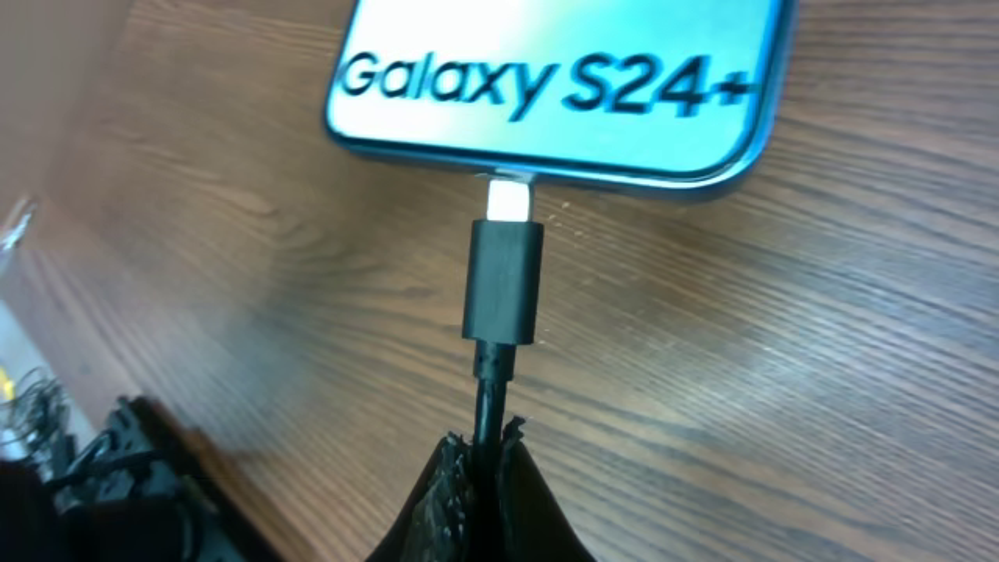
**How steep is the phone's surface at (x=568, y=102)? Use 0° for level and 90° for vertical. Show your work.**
Normal (right, down, forward): x=-0.38, y=-0.15, z=-0.91
Up: x=-0.46, y=-0.23, z=-0.86
Result: 7°.

